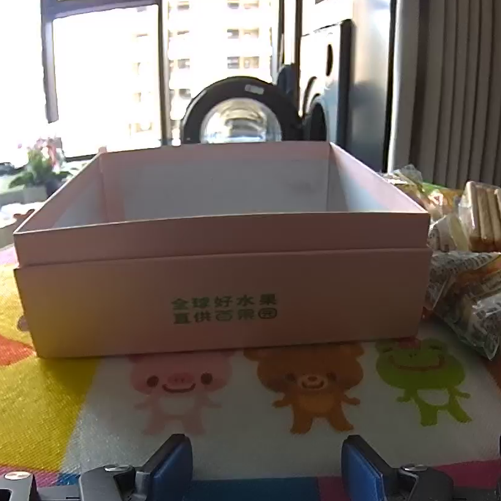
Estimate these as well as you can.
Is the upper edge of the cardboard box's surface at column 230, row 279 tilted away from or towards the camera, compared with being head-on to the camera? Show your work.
Normal (right, down, forward): (0.09, 0.42, -0.90)
Result: towards

